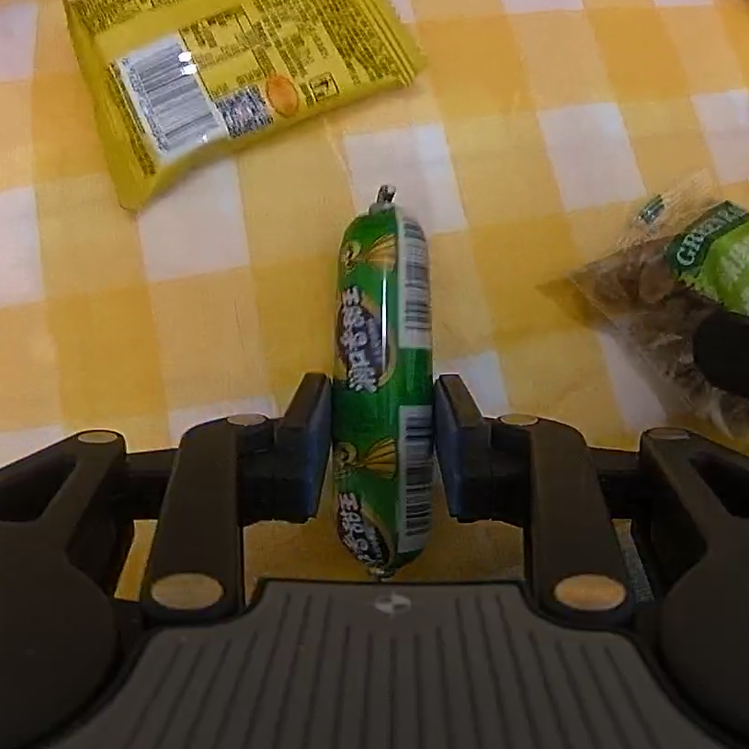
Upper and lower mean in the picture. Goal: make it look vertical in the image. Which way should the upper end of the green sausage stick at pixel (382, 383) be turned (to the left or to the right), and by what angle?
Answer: 0 degrees
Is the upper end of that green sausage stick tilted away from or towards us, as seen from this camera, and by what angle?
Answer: away from us by 1 degree
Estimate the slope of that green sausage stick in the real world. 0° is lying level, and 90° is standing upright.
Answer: 0 degrees
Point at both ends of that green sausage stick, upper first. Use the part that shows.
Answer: (383, 187) and (381, 578)
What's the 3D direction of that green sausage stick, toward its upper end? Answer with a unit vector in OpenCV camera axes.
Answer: (0.01, -1.00, 0.03)
